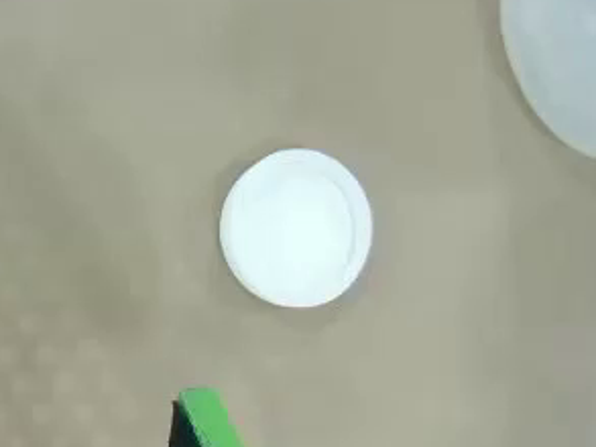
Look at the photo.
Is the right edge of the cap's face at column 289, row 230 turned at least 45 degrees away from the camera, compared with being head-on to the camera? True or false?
False.
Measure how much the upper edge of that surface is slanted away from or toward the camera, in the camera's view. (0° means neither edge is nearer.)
5 degrees away from the camera.
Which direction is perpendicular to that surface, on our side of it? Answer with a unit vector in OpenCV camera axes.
[0.35, -0.10, -0.93]
